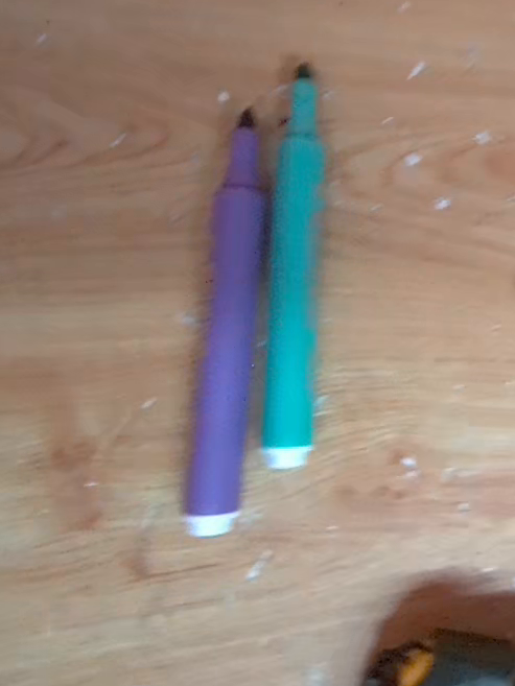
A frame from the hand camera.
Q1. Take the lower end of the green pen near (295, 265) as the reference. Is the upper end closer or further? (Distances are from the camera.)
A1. Further

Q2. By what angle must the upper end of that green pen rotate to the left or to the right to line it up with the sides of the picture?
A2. Turn it 3 degrees to the left

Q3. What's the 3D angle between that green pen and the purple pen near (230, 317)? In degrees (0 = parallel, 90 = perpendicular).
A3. 2 degrees

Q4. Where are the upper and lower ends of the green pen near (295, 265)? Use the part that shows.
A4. (305, 64) and (285, 468)

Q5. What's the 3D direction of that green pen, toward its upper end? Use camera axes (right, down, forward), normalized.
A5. (0.04, -1.00, 0.09)

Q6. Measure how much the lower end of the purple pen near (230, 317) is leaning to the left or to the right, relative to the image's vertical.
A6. 5 degrees to the left

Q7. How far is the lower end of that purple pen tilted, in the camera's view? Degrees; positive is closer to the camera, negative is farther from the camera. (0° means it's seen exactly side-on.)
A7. 6

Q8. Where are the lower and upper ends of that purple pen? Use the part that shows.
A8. (211, 536) and (249, 110)

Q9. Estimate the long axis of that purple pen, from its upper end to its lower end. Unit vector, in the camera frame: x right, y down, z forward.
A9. (-0.06, 1.00, -0.07)

